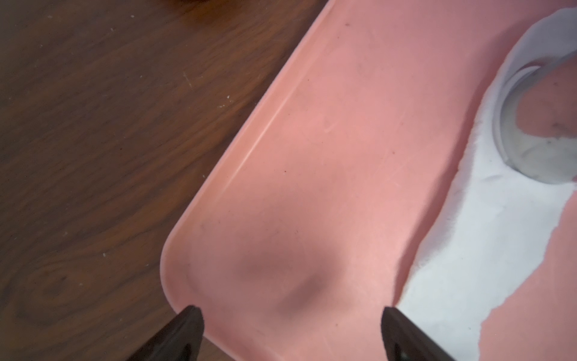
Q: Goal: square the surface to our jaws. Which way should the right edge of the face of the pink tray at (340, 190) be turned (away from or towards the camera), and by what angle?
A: turn it 1 degree towards the camera
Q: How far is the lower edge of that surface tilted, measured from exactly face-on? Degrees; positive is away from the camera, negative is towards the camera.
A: 3
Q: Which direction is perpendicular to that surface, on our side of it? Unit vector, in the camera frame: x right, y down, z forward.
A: [0.01, 0.01, -1.00]
